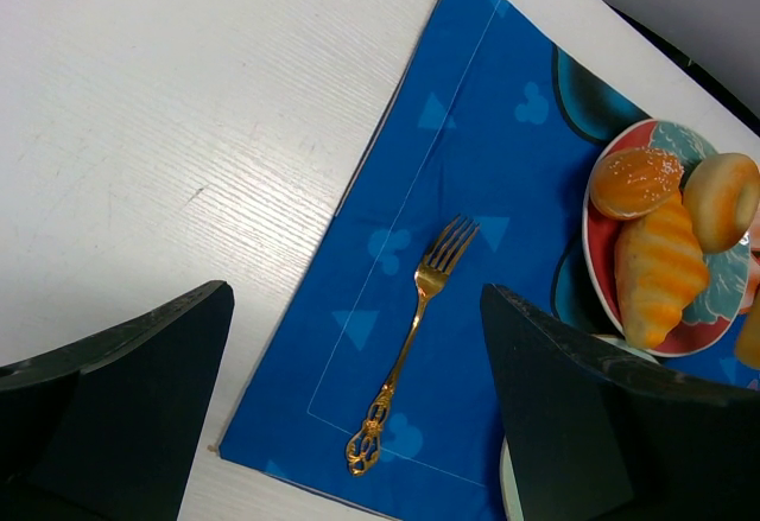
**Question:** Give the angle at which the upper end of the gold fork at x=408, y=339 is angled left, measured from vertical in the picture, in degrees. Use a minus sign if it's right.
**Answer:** -22

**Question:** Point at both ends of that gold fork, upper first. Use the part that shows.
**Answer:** x=458, y=214 and x=353, y=474

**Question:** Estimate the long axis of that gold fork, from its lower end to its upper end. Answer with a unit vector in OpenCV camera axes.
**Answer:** (0.39, -0.91, 0.14)

